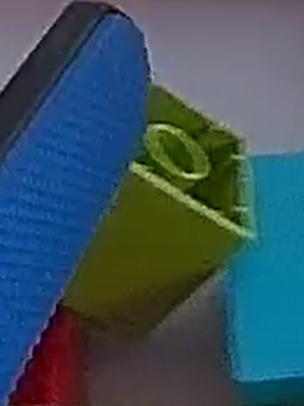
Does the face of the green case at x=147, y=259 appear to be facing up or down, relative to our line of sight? Down
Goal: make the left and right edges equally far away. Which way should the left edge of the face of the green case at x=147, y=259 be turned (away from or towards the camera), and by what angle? Turn it 7 deg towards the camera
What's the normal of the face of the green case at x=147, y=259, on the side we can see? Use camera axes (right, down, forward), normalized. (-0.09, 0.66, -0.74)
